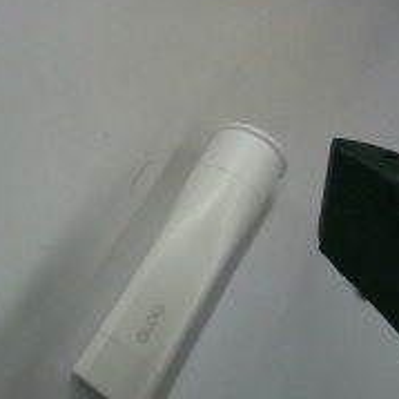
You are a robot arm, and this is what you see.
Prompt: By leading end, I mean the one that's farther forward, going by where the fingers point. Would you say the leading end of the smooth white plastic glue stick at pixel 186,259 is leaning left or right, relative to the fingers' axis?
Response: Right

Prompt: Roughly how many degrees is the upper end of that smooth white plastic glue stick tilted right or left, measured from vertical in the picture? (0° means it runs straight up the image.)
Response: Right by 31 degrees

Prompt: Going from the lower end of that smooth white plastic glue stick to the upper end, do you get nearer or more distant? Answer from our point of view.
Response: More distant

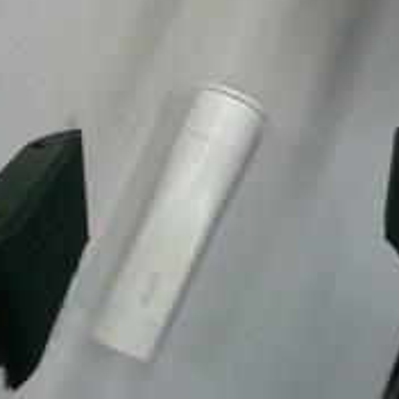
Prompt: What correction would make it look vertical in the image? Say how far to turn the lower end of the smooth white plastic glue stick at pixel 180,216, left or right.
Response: Turn it right by 25 degrees

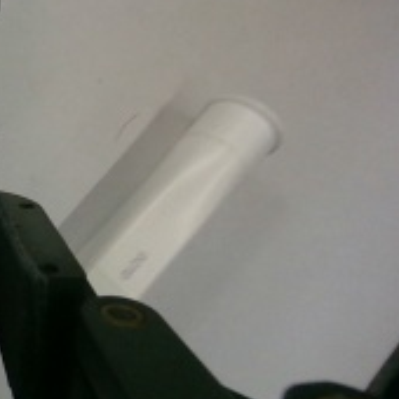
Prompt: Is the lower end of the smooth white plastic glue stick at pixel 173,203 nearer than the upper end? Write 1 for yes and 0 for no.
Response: 1

